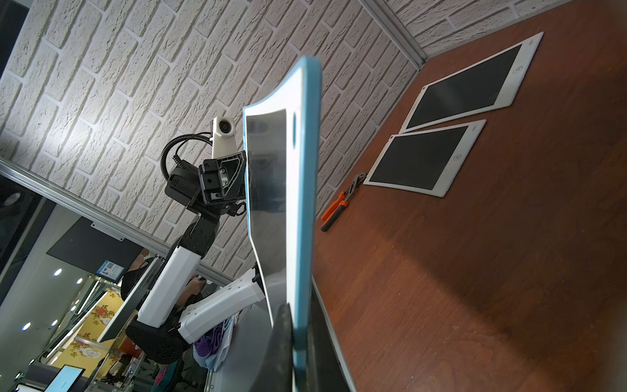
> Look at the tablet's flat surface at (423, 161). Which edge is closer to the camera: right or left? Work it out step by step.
Normal (right, down, forward): [-0.78, -0.53, -0.35]
Result: The right edge.
